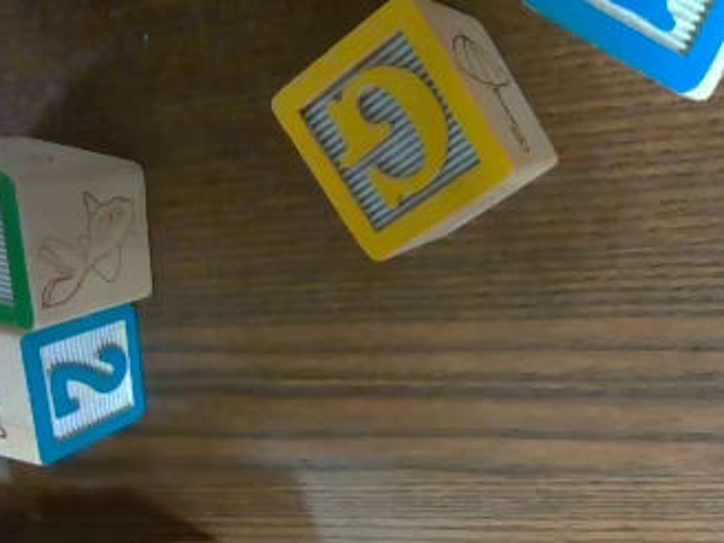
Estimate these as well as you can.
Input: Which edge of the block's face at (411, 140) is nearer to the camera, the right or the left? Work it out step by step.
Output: Normal (right, down, forward): (-0.47, 0.23, -0.85)
Result: Right
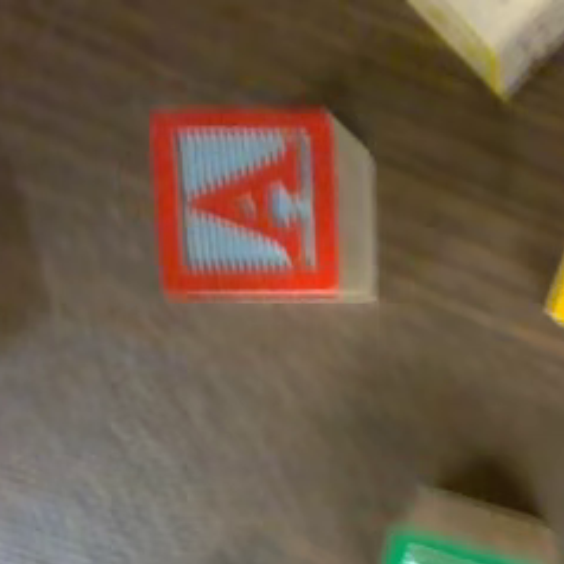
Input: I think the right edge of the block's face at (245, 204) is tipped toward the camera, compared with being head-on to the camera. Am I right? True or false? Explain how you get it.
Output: Normal (right, down, forward): (-0.32, -0.06, -0.95)
Result: True
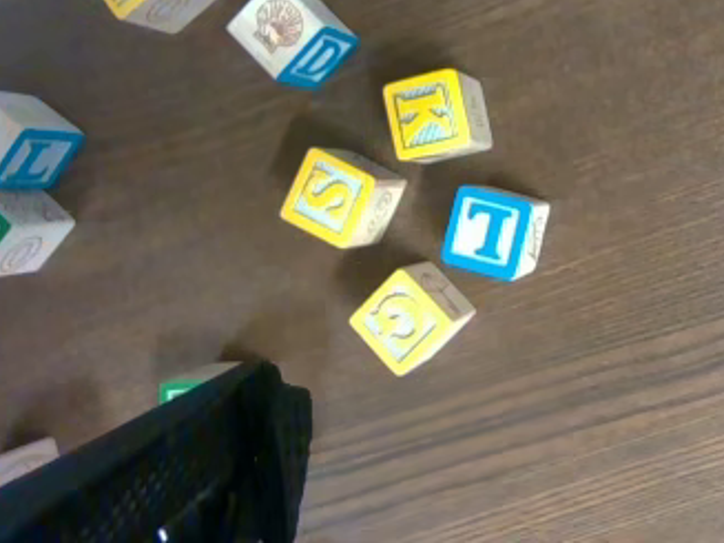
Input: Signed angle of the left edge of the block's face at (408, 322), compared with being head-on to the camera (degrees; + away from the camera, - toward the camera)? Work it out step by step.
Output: Normal (right, down, forward): (-0.44, 0.12, -0.89)
Result: 23
